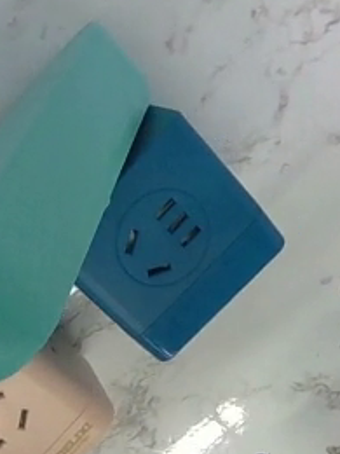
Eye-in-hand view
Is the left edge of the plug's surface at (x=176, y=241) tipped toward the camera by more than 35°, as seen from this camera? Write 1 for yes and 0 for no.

0

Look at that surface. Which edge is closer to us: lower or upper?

Upper

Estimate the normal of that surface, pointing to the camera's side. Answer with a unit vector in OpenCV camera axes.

x=0.34, y=0.22, z=-0.91

